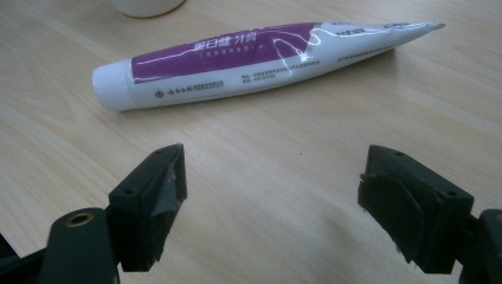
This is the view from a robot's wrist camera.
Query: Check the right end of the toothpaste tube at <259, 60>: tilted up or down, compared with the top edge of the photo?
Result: up
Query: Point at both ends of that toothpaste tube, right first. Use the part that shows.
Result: <444, 24> and <95, 93>
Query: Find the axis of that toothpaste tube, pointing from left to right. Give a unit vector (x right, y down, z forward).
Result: [0.98, -0.20, 0.01]
